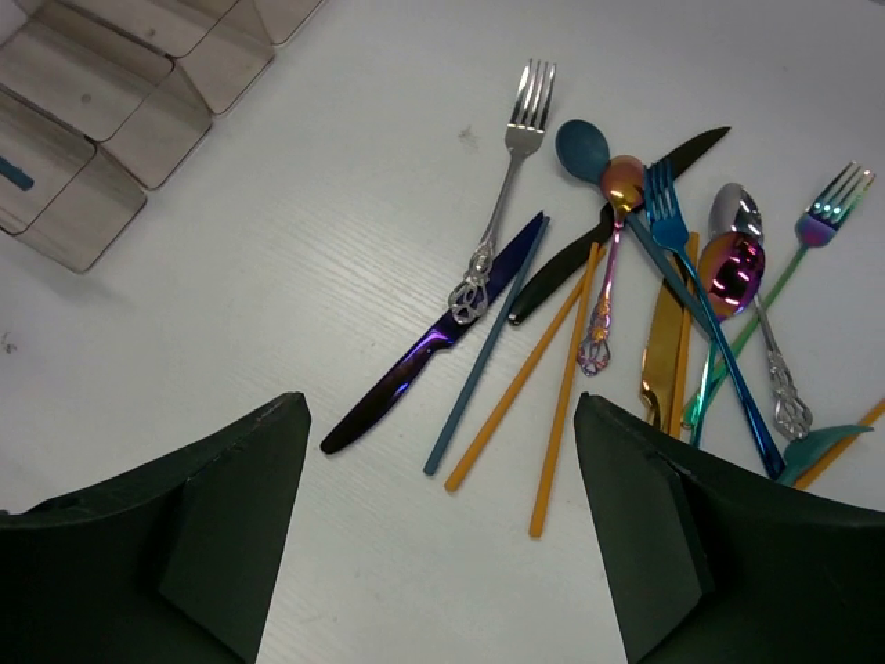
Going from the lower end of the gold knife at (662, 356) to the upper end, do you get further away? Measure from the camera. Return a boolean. True
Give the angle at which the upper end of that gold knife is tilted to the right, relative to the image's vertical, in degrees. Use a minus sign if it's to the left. 7
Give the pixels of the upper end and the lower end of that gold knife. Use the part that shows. (670, 283) and (653, 429)
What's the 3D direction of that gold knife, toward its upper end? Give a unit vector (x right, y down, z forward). (0.23, -0.93, 0.28)
